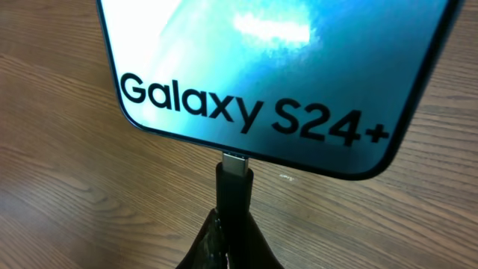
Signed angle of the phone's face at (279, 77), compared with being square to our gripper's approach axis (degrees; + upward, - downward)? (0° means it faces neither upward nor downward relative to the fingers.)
-2
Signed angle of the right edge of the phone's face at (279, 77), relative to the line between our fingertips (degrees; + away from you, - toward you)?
-16
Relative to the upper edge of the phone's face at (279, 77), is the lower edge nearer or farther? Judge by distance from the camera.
Farther
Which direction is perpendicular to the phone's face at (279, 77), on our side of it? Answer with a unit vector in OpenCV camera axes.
(-0.27, 0.43, -0.86)
